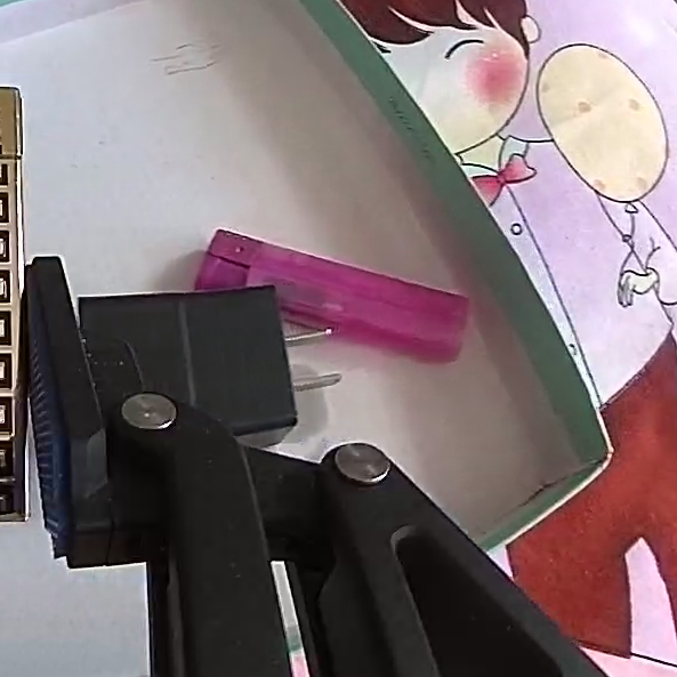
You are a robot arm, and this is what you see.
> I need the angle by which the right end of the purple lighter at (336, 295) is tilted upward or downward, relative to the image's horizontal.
21° down.
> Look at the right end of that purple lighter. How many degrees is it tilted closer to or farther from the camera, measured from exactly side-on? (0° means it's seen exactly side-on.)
6° farther.
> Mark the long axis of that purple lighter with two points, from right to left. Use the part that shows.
(463, 342) and (207, 245)
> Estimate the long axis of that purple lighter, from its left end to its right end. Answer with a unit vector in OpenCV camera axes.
[0.92, 0.37, 0.13]
